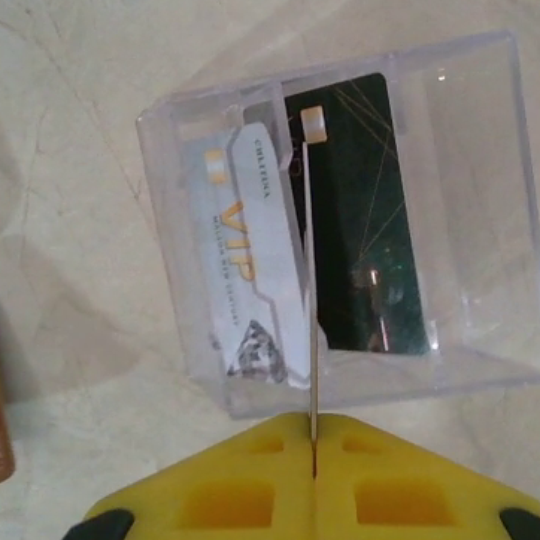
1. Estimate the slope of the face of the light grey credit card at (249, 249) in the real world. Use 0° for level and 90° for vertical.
45 degrees
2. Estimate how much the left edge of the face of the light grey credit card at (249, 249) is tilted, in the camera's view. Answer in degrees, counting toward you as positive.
-47
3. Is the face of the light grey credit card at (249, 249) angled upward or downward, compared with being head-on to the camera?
down
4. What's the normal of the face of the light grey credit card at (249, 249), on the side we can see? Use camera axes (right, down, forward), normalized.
x=-0.68, y=0.24, z=-0.69
